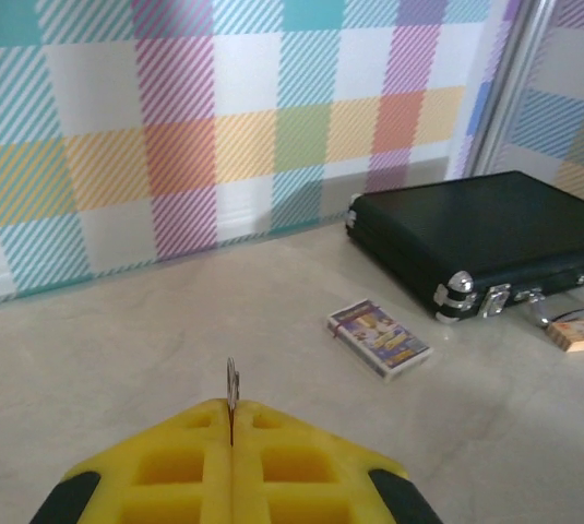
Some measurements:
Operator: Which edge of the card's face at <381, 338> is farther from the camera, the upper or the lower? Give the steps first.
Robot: Normal (right, down, forward): x=0.09, y=-0.81, z=-0.58
Result: upper
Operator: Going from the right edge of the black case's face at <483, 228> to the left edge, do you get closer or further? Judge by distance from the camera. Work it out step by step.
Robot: Normal (right, down, forward): x=0.11, y=-0.82, z=-0.57
Result: closer
